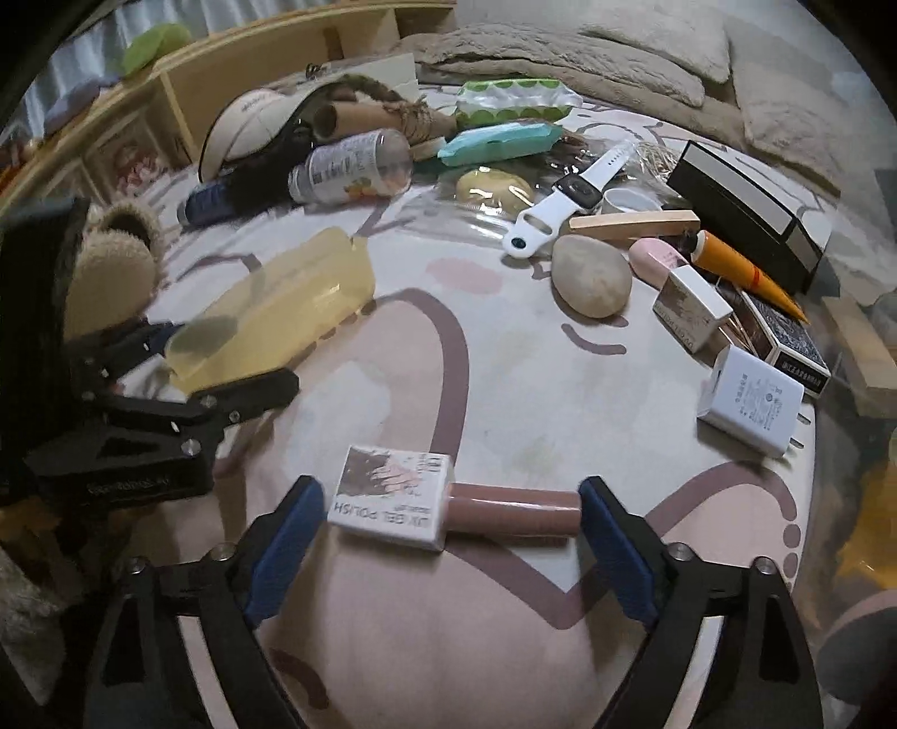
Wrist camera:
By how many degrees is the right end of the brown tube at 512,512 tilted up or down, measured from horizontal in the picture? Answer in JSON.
{"direction": "down", "degrees": 3}
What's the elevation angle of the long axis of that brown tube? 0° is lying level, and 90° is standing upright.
2 degrees
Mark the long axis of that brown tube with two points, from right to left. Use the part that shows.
580,514 and 445,507
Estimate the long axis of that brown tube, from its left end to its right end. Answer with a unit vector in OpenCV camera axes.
(0.98, 0.03, -0.17)
